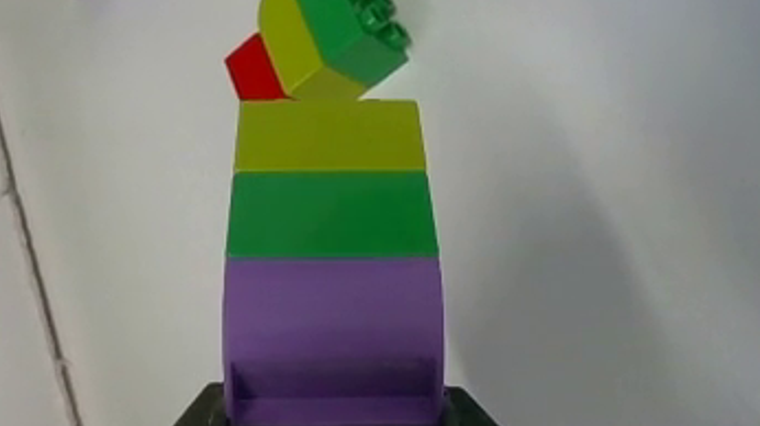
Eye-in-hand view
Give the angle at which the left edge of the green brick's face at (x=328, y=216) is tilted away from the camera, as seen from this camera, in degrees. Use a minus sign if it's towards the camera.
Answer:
0
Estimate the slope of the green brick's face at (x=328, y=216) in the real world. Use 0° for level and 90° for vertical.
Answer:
46°
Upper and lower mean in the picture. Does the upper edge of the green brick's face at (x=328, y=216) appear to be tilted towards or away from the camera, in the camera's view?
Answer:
away from the camera
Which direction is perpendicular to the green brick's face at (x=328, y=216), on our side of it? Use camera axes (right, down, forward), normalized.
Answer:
[0.04, -0.70, -0.71]
